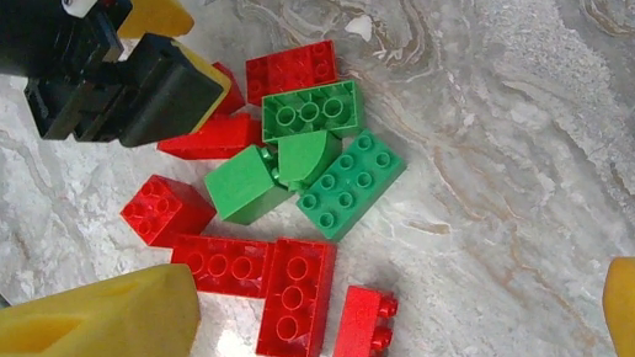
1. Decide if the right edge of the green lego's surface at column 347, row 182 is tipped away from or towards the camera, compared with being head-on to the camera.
Towards.
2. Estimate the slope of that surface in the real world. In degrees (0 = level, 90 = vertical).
2 degrees.
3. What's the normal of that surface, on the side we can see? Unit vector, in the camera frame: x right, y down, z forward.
(-0.32, -0.18, -0.93)
